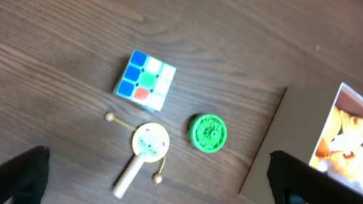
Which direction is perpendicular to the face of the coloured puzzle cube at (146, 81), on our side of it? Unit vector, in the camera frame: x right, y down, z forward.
[0.34, -0.01, -0.94]
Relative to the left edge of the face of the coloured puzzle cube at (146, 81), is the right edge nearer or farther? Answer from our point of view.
farther
